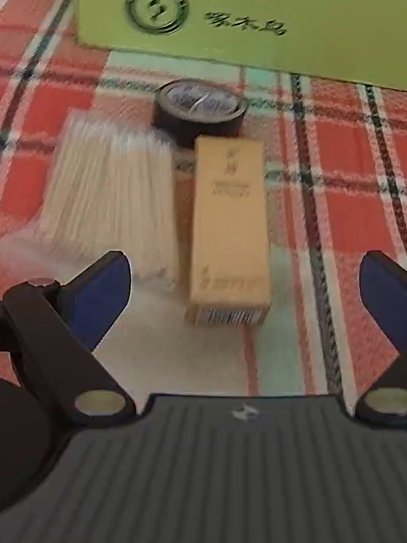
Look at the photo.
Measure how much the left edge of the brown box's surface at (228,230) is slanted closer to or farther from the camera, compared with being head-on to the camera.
closer to the camera by 10°
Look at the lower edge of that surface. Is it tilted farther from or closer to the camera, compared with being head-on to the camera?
closer to the camera
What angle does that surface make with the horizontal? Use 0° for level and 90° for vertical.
3°
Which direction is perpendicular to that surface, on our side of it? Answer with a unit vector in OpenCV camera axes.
[0.11, -0.41, -0.90]
